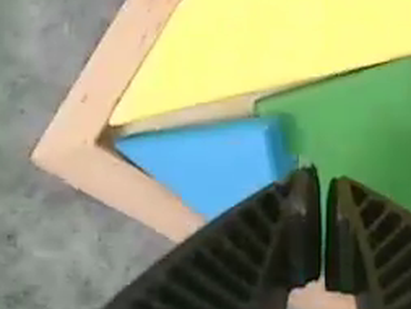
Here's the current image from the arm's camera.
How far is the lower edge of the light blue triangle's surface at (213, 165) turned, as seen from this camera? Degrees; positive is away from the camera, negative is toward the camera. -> 18
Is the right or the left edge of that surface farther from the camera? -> left
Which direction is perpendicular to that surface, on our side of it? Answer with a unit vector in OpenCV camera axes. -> x=-0.28, y=0.29, z=-0.91
